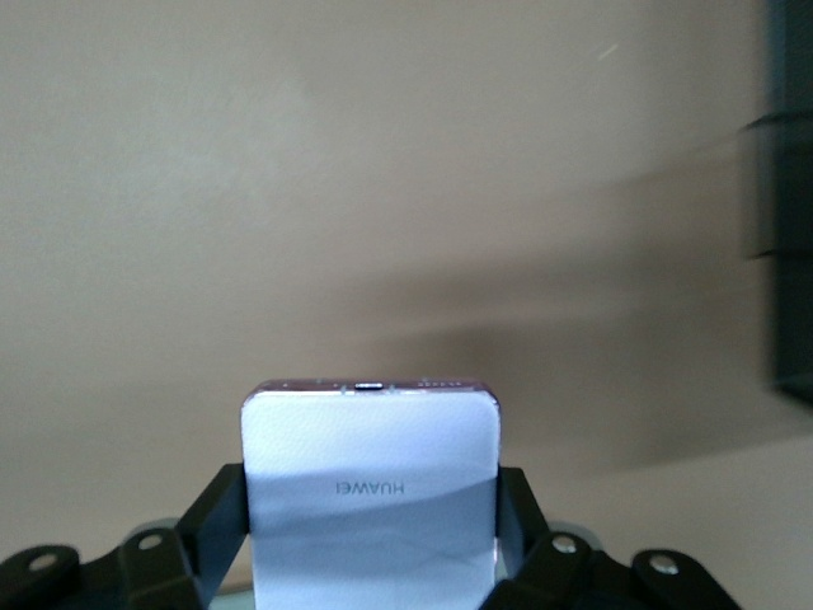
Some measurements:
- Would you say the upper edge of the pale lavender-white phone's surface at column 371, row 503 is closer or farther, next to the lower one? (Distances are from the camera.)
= Closer.
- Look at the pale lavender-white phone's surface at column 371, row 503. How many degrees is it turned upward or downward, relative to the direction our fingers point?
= Down by 1°.
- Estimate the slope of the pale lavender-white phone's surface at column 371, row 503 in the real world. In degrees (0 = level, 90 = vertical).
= 5°.
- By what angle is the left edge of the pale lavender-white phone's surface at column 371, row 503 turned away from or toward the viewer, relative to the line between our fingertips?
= Away by 1°.
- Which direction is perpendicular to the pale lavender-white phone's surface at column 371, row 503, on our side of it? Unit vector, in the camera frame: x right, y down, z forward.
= x=-0.02, y=0.13, z=-0.99
